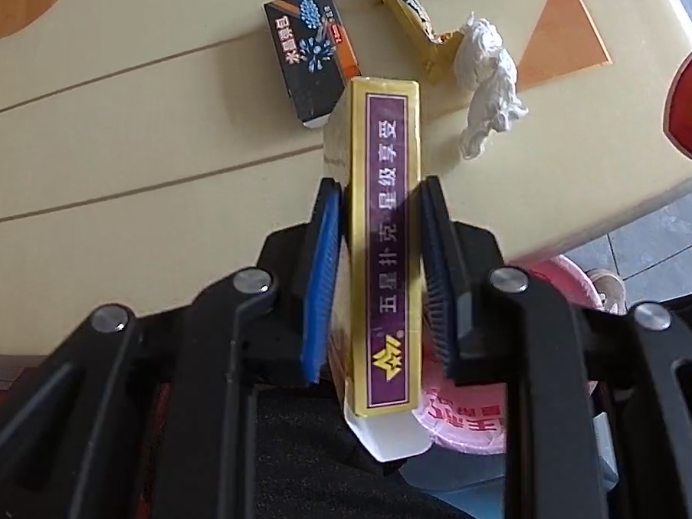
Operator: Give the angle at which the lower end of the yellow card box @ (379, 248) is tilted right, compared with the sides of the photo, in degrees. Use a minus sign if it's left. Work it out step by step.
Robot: Ends: lower (380, 416); upper (378, 77)
Result: 0
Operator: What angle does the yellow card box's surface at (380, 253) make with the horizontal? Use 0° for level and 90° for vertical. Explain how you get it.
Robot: Normal (right, down, forward): (0.22, 0.08, -0.97)
Up: (-0.04, 0.01, -1.00)
Result: 16 deg
